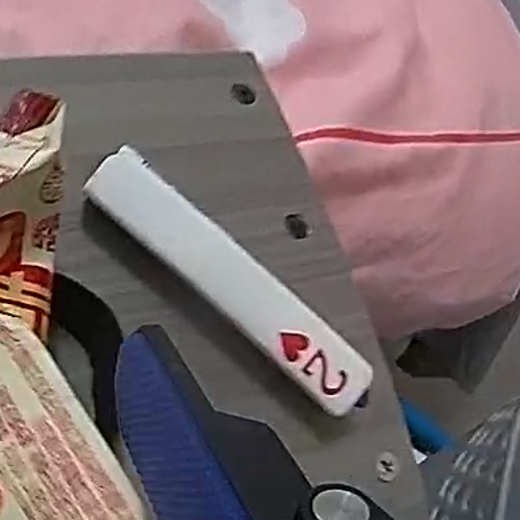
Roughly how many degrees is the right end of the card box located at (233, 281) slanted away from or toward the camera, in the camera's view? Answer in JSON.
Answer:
{"direction": "away", "degrees": 7}
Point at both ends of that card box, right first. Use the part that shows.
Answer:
(362, 399) and (100, 164)
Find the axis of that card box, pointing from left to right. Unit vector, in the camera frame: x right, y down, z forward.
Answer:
(0.75, 0.65, 0.13)
